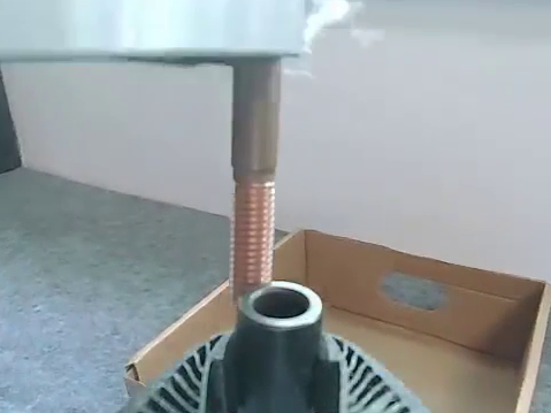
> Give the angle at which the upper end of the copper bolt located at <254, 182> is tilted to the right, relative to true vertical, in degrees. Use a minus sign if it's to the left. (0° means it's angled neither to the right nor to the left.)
8
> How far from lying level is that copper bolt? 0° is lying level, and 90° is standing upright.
82 degrees
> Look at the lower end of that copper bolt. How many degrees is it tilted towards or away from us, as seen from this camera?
20 degrees away
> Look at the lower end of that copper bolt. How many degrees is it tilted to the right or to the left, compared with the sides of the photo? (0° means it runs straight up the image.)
2 degrees left
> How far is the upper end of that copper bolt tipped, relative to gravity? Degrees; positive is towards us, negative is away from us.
-2
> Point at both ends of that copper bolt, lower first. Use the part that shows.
<251, 298> and <257, 58>
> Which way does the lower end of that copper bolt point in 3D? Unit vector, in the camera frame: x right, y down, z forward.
x=-0.05, y=0.93, z=0.36
